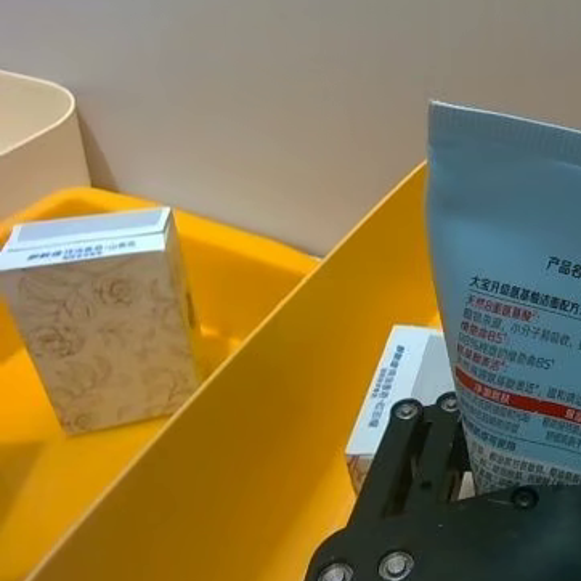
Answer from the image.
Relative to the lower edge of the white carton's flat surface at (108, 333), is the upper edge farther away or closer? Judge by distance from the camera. Closer
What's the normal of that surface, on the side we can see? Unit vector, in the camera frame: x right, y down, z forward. x=0.10, y=0.62, z=-0.78
